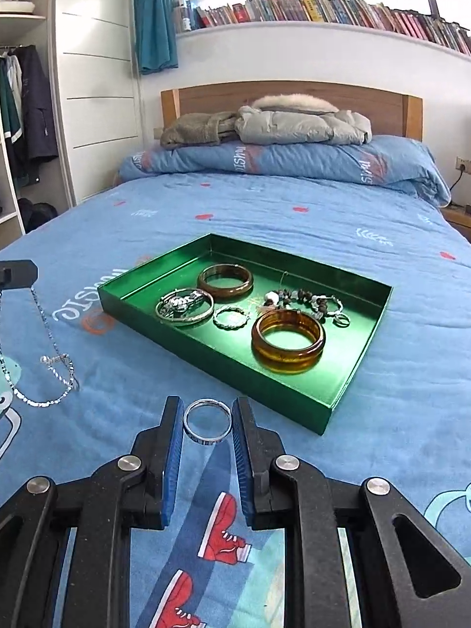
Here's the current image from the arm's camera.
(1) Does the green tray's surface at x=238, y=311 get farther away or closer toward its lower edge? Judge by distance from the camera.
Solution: Closer
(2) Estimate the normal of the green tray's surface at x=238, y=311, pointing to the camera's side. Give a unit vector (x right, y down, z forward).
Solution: (-0.01, -0.81, -0.59)
